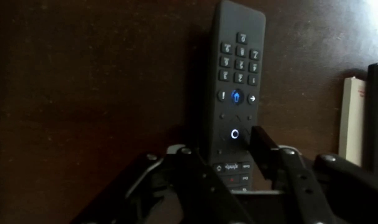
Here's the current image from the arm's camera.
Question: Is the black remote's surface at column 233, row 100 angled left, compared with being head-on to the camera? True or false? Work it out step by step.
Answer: Normal (right, down, forward): (0.41, 0.03, -0.91)
Result: false

